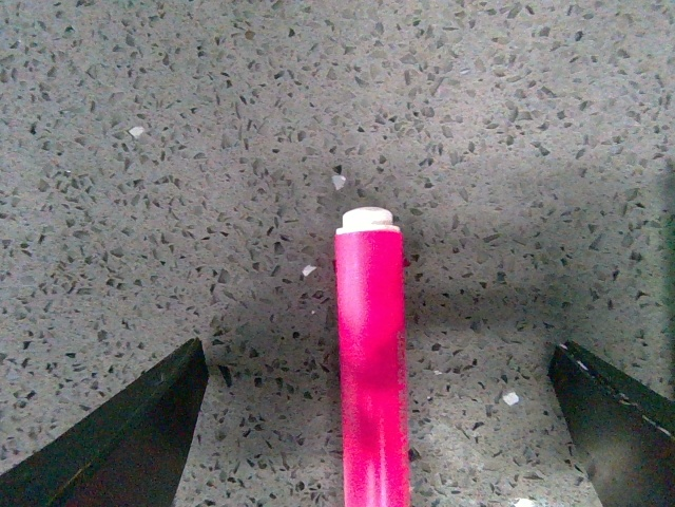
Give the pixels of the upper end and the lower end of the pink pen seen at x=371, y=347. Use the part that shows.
x=368, y=207 and x=375, y=506
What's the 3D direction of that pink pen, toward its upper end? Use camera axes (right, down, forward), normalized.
(-0.02, -1.00, 0.02)
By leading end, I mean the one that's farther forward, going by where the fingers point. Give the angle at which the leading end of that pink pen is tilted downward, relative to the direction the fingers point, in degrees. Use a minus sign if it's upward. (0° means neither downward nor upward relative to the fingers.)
-60
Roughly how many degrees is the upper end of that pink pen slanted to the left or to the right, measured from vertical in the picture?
left by 1 deg
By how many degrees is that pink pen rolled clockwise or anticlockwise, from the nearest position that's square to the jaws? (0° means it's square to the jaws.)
anticlockwise by 3 deg
